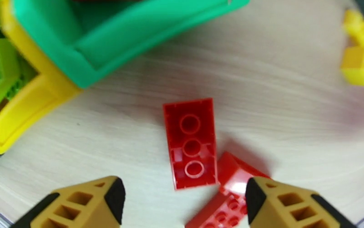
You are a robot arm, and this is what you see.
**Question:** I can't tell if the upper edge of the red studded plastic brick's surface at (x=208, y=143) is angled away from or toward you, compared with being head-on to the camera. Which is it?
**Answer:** toward me

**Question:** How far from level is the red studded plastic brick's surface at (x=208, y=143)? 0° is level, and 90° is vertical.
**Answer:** 3 degrees

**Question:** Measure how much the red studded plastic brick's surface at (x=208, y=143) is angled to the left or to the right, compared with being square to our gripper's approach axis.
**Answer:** 2 degrees to the right

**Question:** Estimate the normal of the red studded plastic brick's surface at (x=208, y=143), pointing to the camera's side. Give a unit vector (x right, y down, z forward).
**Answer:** [0.03, 0.21, -0.98]

